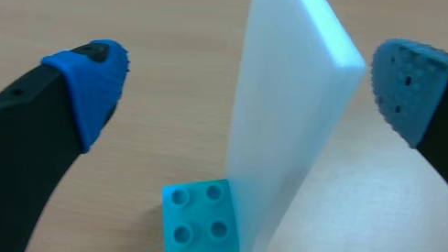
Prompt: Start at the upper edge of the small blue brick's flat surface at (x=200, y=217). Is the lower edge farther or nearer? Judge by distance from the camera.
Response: nearer

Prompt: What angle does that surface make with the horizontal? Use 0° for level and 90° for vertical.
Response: 5 deg

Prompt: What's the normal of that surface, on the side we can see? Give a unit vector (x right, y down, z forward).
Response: (0.02, -0.49, -0.87)

